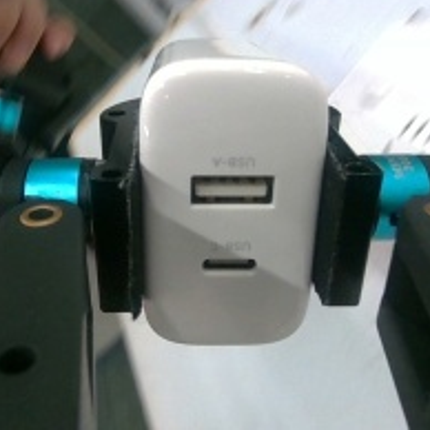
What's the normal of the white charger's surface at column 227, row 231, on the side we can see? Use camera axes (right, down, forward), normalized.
x=0.05, y=0.39, z=-0.92
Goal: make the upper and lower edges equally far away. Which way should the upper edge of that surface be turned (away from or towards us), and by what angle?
Turn it 25° away from us
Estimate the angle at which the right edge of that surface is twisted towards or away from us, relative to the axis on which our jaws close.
1° towards us
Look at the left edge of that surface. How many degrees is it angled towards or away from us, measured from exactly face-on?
5° towards us
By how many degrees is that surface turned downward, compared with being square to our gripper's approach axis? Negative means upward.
-1
